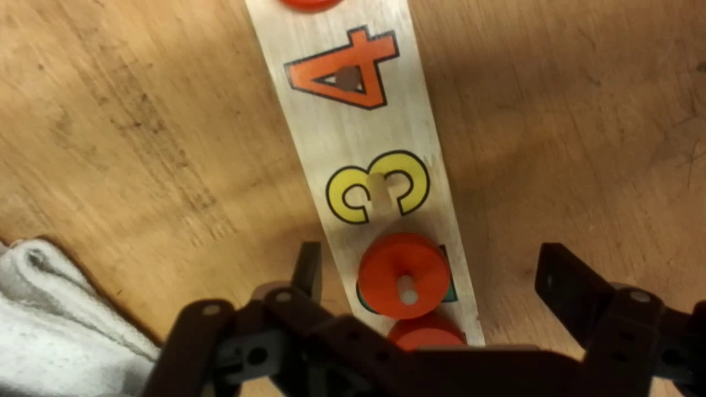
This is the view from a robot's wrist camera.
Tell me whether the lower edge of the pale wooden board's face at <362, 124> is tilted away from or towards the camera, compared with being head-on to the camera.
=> away from the camera
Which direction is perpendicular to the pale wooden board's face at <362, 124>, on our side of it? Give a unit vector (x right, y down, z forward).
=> x=-0.01, y=0.31, z=-0.95
